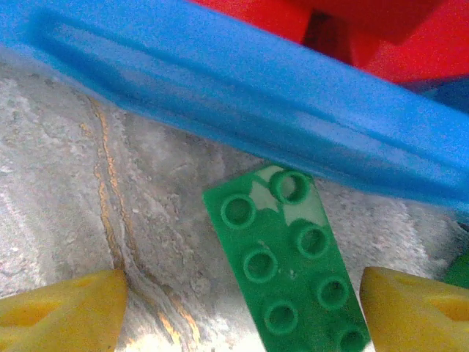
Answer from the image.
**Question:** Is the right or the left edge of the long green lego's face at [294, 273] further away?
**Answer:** Right

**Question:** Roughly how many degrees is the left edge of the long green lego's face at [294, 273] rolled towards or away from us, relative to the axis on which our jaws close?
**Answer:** Towards by 6°

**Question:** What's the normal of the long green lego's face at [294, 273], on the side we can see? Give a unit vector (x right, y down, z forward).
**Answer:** [0.08, 0.02, -1.00]

